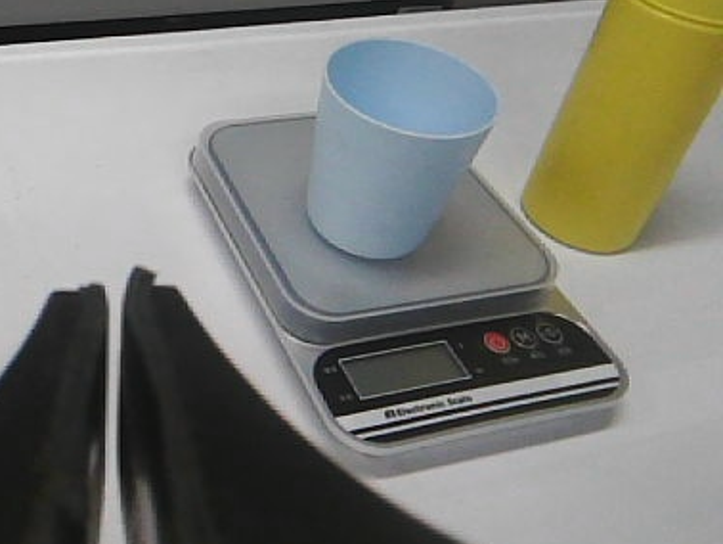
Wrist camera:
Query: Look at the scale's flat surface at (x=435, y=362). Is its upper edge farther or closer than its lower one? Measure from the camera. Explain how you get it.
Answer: Normal (right, down, forward): [0.30, -0.62, -0.72]
Result: farther
